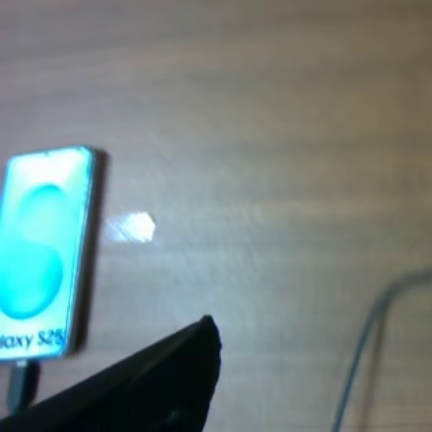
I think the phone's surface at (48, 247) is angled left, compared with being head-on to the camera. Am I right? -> yes
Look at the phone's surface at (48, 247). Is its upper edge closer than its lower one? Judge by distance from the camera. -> no
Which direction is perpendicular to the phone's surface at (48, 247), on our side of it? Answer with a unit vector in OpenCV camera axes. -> (-0.54, -0.21, -0.81)
